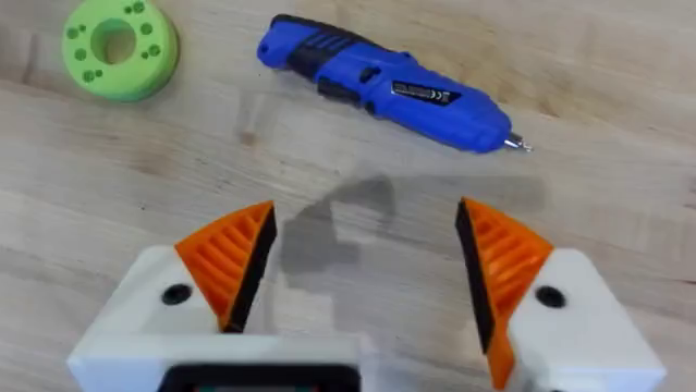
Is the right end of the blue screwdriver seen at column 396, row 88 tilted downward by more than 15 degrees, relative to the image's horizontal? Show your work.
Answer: Ends: right column 530, row 148; left column 263, row 29
Result: yes
